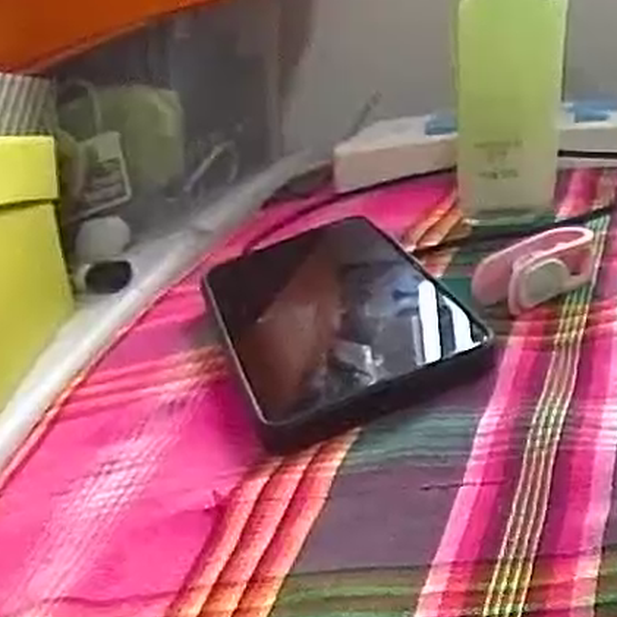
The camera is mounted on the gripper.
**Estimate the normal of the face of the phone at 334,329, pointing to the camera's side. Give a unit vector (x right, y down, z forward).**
x=-0.23, y=-0.89, z=-0.39

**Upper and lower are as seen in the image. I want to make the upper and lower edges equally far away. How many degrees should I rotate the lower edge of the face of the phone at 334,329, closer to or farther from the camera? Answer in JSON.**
{"turn": "farther", "degrees": 64}

